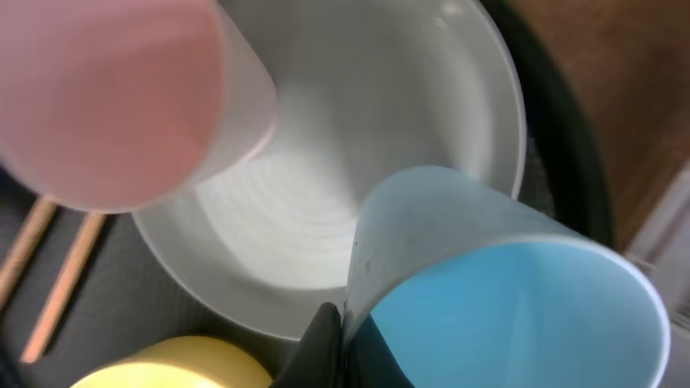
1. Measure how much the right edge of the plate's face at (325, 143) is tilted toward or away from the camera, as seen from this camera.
Toward by 7°
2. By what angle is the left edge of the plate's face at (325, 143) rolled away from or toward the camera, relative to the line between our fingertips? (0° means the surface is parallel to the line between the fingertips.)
Away by 4°
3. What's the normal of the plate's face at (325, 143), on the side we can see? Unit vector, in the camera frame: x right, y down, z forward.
[-0.06, 0.13, -0.99]
